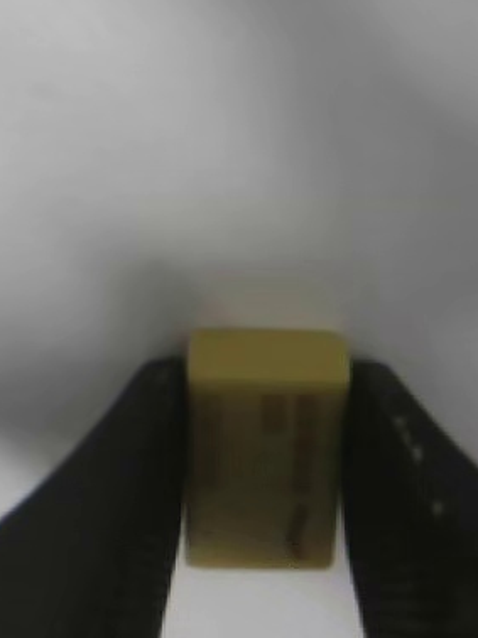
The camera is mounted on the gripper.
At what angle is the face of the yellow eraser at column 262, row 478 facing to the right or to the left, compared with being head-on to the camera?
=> 0°
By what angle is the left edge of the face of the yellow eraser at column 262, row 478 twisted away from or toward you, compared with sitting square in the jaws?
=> 1° away from me
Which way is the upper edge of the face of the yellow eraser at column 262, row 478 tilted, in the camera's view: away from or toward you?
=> toward me
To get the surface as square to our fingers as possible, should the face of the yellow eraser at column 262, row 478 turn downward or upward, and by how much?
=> turn it 1° downward
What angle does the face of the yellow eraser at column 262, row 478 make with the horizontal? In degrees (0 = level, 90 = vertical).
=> 2°
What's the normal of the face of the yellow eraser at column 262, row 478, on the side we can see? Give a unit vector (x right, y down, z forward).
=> (-0.02, 0.47, -0.88)
